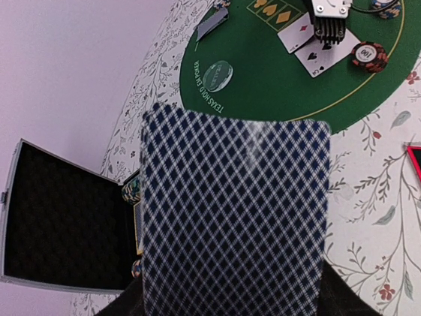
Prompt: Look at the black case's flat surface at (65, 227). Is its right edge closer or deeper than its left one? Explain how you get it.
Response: Normal (right, down, forward): (0.81, -0.47, -0.36)
Result: deeper

